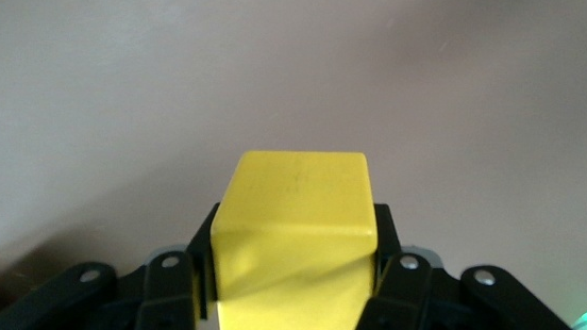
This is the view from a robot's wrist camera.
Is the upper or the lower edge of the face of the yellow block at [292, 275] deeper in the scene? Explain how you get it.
Normal (right, down, forward): [-0.10, 0.48, -0.87]
Result: the lower edge
